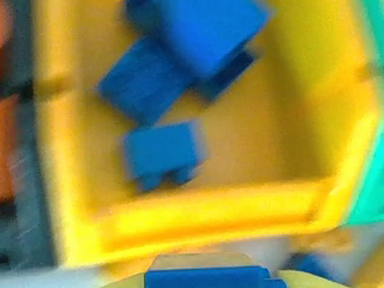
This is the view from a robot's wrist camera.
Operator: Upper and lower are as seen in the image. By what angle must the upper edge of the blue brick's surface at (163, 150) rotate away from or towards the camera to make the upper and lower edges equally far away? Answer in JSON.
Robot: {"turn": "towards", "degrees": 9}
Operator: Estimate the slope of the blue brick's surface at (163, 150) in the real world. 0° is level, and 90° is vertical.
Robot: 2 degrees
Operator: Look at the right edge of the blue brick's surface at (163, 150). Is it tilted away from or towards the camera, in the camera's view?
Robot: Away
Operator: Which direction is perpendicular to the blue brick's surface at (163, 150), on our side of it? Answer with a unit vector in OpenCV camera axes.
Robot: (0.23, -0.17, -0.96)
